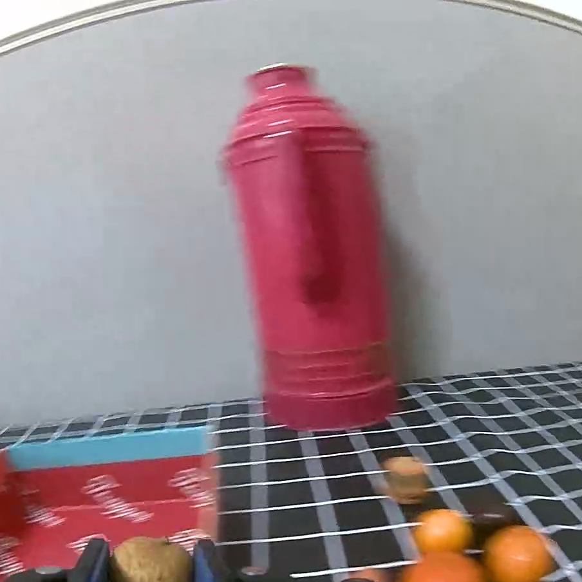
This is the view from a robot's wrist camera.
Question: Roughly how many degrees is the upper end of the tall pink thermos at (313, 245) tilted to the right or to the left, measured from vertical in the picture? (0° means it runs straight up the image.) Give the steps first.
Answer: Ends: upper (271, 66); lower (335, 430)
Result: To the left by 10 degrees

